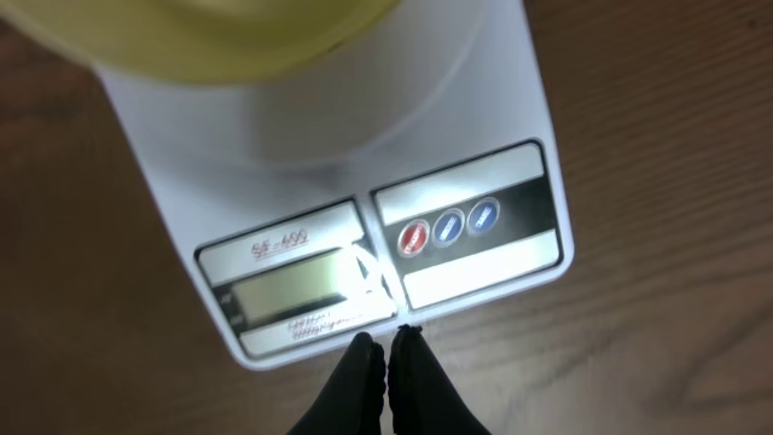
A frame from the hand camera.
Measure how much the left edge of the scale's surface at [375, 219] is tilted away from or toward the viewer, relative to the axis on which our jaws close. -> 3° toward the viewer
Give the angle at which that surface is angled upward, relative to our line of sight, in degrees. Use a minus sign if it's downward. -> -16
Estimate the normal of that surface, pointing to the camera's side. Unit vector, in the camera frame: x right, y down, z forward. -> x=0.05, y=0.27, z=-0.96
